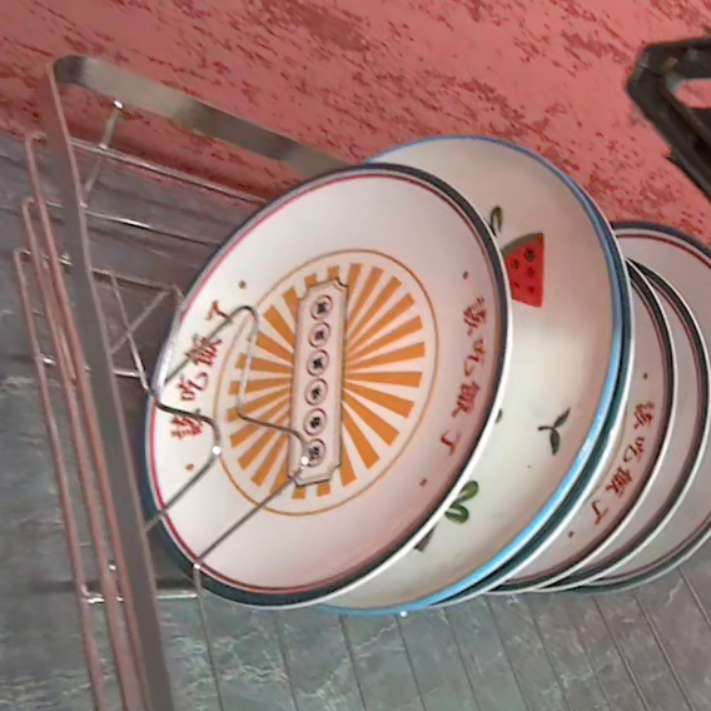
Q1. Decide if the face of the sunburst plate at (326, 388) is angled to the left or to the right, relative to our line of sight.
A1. Left

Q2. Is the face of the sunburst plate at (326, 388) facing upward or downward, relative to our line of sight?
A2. Up

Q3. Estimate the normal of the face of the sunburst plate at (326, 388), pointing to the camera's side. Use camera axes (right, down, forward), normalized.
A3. [-0.57, -0.39, -0.72]

